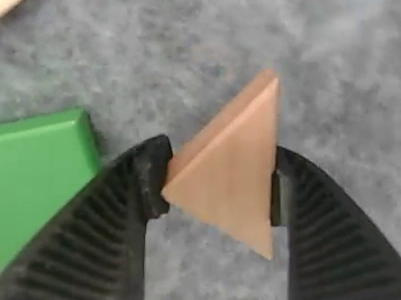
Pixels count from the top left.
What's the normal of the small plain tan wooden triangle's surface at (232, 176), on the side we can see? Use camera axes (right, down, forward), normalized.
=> x=0.18, y=0.48, z=-0.86
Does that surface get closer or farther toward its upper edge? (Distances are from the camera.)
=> Closer.
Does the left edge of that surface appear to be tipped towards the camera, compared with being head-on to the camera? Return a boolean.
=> True
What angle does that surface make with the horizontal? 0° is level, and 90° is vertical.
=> 8°.
